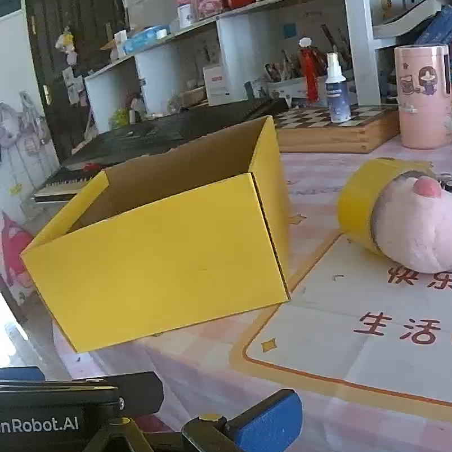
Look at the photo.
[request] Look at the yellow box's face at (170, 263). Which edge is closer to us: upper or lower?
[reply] upper
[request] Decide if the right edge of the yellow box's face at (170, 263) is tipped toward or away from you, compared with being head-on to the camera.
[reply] toward
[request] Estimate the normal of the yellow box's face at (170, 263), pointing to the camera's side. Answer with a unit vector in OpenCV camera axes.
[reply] [-0.13, 0.46, -0.88]
